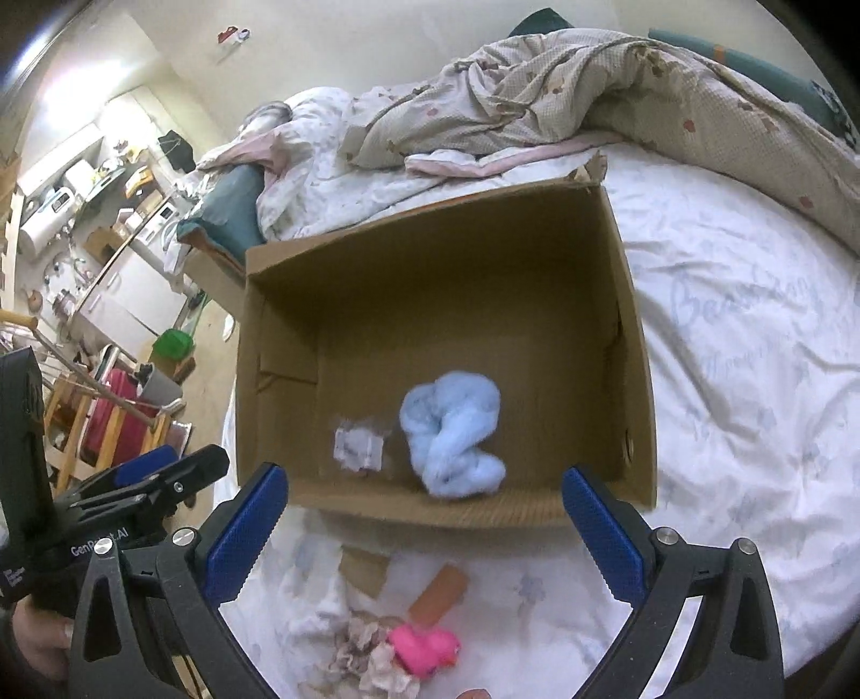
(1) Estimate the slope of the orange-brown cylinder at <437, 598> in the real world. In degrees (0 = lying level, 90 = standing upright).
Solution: 1°
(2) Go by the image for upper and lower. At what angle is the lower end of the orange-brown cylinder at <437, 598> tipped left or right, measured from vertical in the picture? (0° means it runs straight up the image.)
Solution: 40° left
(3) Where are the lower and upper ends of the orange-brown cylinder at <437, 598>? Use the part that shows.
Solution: <413, 626> and <461, 569>
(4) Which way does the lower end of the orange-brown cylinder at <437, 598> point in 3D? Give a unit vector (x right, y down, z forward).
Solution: (-0.57, 0.77, -0.28)
